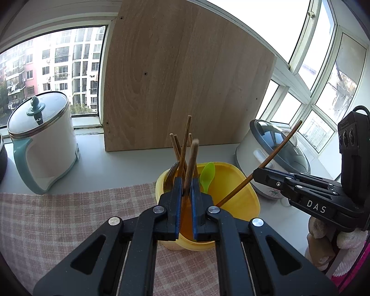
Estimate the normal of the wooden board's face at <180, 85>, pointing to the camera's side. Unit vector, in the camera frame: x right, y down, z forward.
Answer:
[0.43, 0.58, -0.69]
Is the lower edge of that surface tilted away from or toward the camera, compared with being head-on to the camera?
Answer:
away
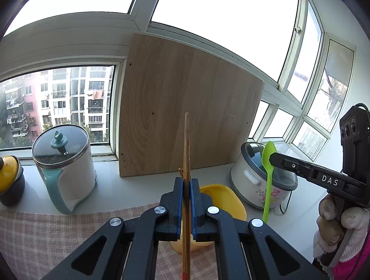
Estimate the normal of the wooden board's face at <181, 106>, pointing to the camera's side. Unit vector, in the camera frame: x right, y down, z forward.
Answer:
[0.46, 0.43, -0.78]
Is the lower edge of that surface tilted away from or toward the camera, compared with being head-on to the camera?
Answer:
away
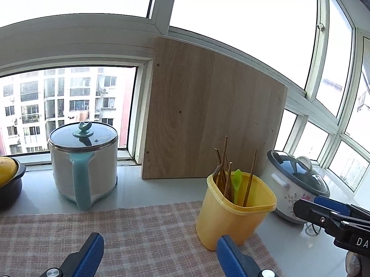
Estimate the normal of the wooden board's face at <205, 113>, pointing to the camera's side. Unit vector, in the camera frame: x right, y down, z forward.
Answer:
[0.42, 0.26, -0.87]
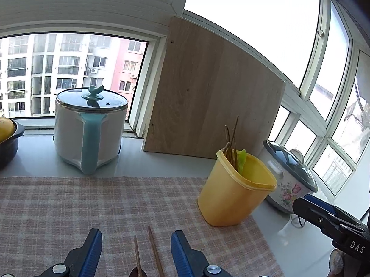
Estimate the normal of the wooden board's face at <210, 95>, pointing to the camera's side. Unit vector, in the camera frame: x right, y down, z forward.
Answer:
[0.45, 0.37, -0.81]
